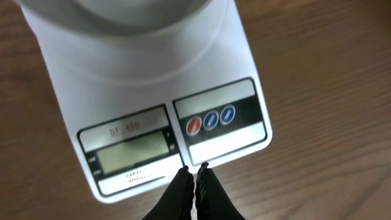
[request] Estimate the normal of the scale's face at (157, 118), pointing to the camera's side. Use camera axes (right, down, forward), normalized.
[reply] (0.15, 0.07, -0.99)
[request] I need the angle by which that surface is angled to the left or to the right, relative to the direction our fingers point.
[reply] 10 degrees to the right
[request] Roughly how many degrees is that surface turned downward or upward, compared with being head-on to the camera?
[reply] 6 degrees downward
